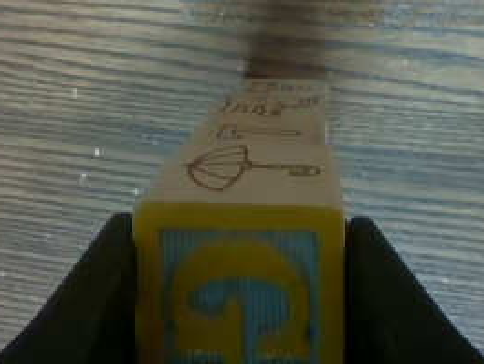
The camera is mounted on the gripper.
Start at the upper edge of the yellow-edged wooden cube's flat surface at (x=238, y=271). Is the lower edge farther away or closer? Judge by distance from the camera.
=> farther away
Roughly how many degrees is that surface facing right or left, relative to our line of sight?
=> left by 8 degrees
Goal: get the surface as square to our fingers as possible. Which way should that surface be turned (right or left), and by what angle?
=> turn it right by 6 degrees
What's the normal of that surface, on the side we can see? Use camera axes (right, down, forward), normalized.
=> x=-0.13, y=0.20, z=-0.97
